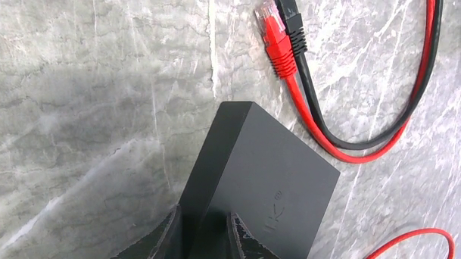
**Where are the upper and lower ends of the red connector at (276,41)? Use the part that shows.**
(263,2) and (289,78)

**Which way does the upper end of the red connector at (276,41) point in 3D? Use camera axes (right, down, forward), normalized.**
x=-0.41, y=-0.84, z=-0.35

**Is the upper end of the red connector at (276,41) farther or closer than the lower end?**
Closer.

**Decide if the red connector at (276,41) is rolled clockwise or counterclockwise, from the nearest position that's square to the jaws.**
Counterclockwise.

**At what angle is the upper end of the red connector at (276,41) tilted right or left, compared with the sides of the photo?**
Left by 19°.

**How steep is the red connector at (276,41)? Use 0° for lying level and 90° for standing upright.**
3°.

